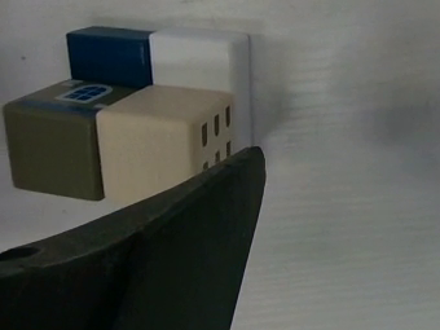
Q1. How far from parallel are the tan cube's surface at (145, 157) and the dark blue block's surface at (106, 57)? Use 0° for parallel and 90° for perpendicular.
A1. 4 degrees

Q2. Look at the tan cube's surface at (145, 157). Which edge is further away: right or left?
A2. the left edge

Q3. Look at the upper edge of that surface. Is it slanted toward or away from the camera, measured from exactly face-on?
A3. toward the camera

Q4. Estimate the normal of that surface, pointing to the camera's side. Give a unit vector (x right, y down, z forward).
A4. [-0.35, 0.41, -0.84]

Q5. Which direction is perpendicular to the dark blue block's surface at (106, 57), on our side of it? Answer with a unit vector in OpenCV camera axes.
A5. [-0.41, 0.36, -0.84]

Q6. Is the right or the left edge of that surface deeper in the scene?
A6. the left edge

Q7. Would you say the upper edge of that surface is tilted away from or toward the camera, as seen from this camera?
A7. toward the camera

